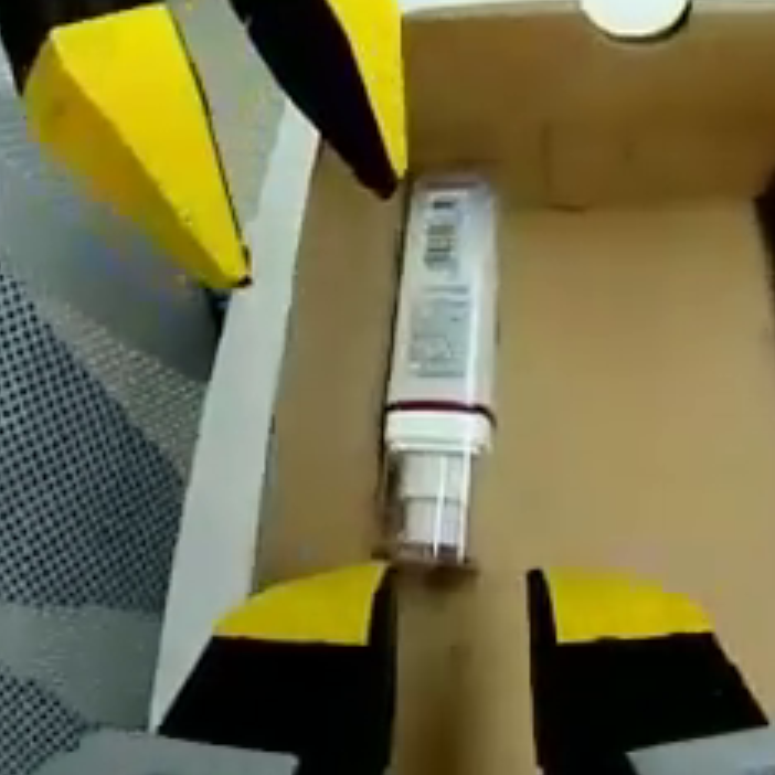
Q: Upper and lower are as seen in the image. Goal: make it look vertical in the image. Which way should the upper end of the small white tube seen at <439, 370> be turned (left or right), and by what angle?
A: Turn it 3° left.
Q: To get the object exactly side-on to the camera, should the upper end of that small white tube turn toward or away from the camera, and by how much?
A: Turn it 22° toward the camera.
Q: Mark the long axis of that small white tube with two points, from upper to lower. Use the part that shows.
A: <449, 175> and <429, 564>
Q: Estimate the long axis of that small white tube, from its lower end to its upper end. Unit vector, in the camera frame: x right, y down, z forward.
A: (0.08, -0.94, 0.32)
